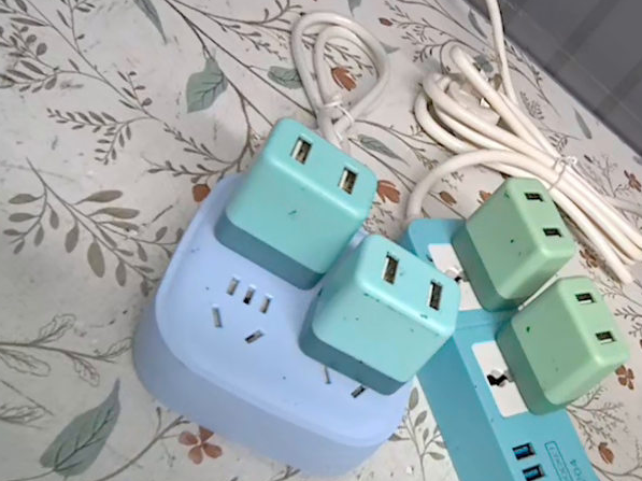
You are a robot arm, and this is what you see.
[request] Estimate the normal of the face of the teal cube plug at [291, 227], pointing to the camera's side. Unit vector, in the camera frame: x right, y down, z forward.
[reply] x=-0.25, y=0.63, z=-0.73
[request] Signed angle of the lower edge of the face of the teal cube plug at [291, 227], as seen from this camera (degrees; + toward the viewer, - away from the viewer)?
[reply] -40
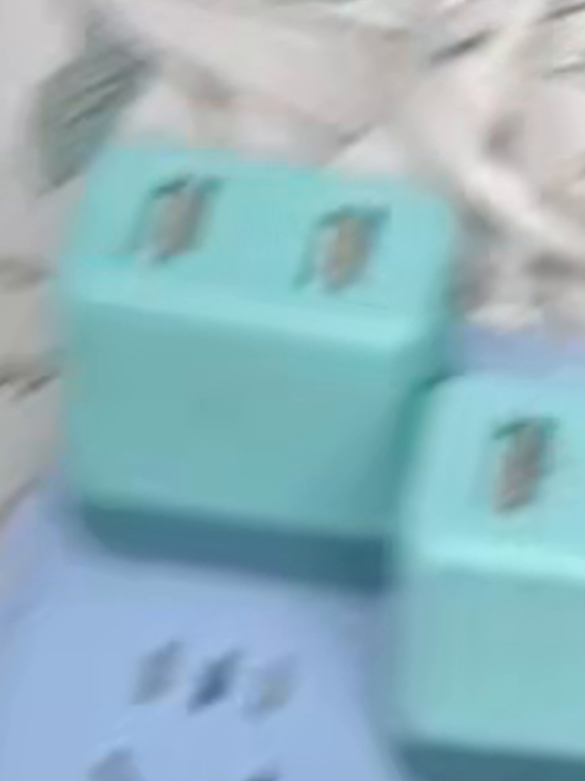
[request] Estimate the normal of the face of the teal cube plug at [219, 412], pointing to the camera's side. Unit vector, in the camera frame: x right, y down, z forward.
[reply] x=-0.25, y=0.69, z=-0.67
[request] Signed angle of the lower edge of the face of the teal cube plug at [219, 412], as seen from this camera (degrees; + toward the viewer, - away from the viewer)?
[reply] -47
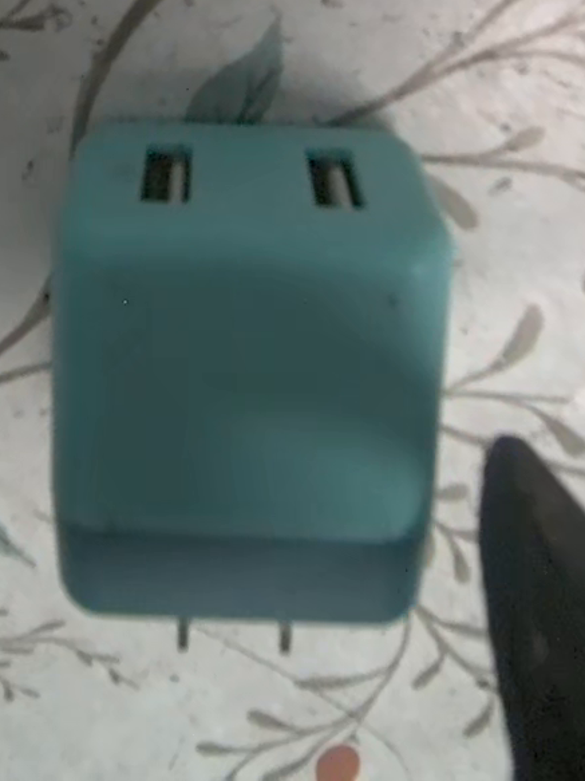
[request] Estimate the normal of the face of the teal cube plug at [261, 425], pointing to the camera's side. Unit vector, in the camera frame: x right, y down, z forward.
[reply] x=0.07, y=0.57, z=-0.82
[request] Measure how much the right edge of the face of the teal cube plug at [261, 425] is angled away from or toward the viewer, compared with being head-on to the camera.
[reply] 3 degrees away.
